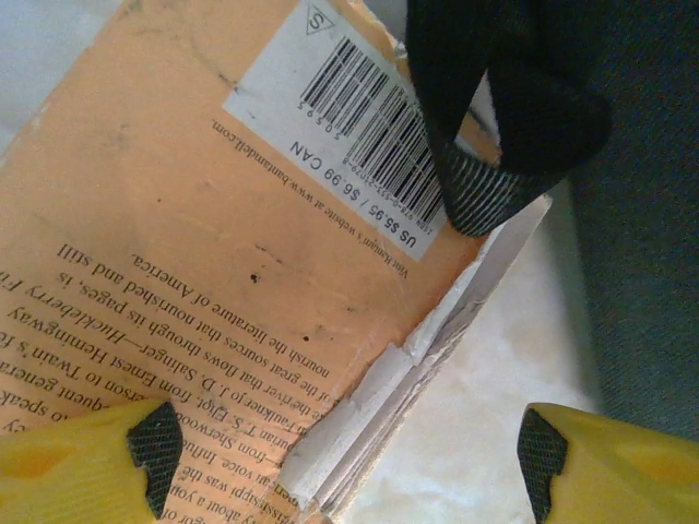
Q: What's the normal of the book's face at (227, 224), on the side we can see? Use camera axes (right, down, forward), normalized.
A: (0.31, 0.10, -0.95)
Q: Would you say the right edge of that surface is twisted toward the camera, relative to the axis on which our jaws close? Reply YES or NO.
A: NO
